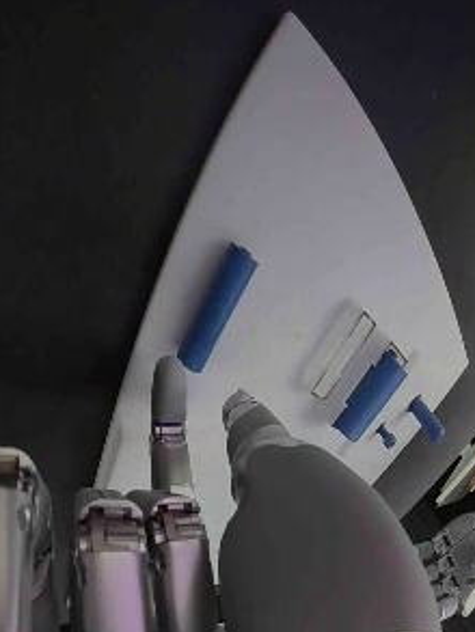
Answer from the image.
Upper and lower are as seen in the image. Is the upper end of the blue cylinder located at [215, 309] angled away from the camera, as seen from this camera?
No.
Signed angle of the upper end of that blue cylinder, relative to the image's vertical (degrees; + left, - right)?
-27
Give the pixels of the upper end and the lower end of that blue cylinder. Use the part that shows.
[246, 251] and [187, 367]
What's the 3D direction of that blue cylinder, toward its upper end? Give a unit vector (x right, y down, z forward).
x=0.54, y=-0.82, z=-0.19
